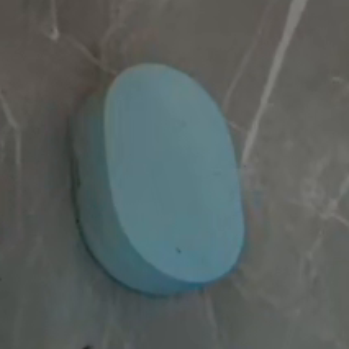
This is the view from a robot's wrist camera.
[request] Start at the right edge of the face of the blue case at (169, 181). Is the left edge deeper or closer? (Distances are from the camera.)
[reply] Closer
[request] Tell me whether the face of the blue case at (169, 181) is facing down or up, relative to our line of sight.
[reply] Up
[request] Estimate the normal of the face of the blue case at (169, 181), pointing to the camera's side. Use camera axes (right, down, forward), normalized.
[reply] x=0.53, y=-0.31, z=-0.79
